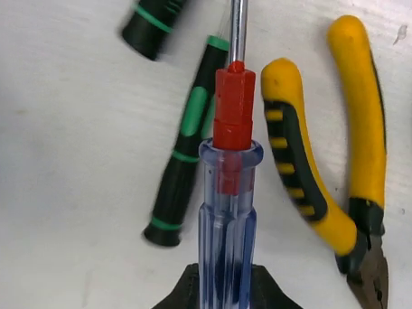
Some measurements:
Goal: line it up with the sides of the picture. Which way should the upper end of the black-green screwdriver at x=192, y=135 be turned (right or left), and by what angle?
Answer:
Turn it 16° left
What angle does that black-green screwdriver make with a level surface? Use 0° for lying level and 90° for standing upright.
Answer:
3°
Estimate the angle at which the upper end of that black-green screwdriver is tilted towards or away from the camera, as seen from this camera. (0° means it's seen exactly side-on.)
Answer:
17° towards the camera
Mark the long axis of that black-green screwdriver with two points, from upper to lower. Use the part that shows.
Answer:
x=227, y=12 and x=160, y=245
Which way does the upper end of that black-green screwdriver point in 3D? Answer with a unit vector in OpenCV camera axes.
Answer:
x=0.29, y=-0.91, z=-0.30
